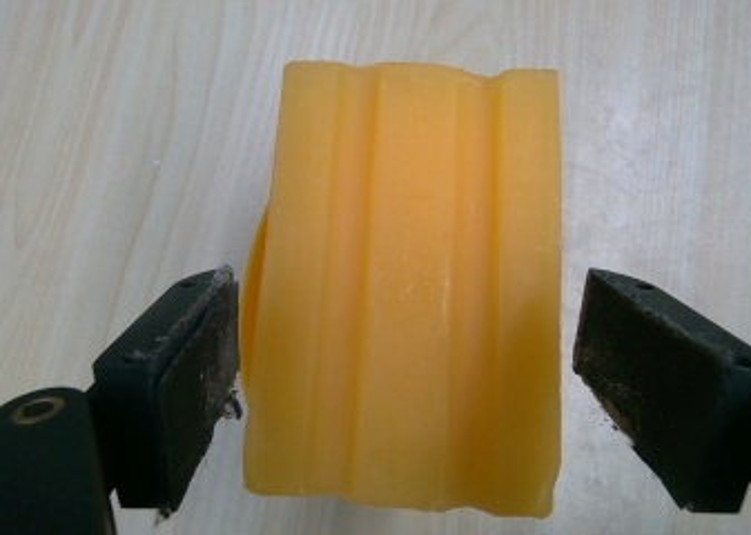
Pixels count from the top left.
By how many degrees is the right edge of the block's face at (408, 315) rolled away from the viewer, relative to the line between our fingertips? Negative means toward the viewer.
-2
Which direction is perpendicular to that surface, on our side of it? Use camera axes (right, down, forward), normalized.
[-0.02, -0.19, -0.98]
